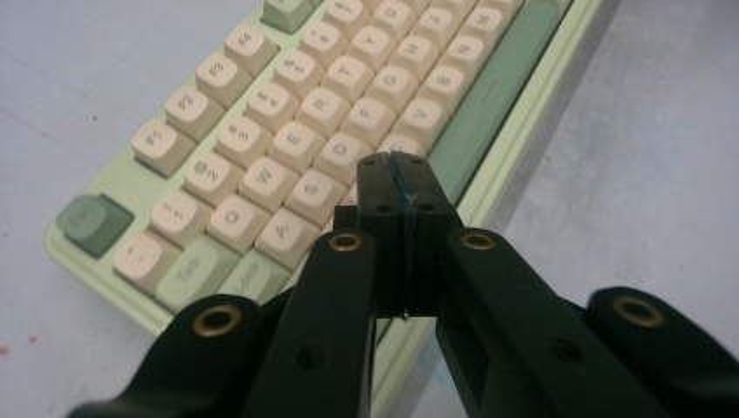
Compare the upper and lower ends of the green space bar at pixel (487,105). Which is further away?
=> Upper
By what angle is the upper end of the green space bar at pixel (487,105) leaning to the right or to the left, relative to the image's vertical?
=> Right by 31°
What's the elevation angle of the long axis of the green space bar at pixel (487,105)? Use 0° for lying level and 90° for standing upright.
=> 0°
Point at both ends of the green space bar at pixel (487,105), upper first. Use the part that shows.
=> (550,0) and (435,192)
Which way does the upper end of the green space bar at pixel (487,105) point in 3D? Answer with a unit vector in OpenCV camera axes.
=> x=0.53, y=-0.80, z=0.29
